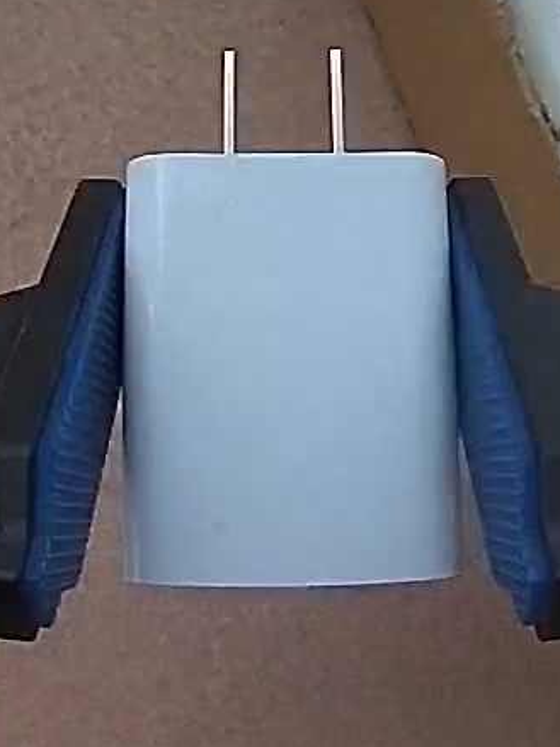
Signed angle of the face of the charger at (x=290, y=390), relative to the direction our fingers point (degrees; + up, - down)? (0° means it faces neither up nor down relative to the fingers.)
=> 41
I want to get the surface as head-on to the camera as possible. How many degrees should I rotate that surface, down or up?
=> turn it down by 1 deg
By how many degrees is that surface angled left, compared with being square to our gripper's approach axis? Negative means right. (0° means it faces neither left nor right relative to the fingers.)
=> 0
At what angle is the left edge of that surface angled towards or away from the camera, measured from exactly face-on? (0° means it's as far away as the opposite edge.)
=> towards by 1 deg
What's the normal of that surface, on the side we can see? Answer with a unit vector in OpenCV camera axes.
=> (0.01, -0.03, -1.00)
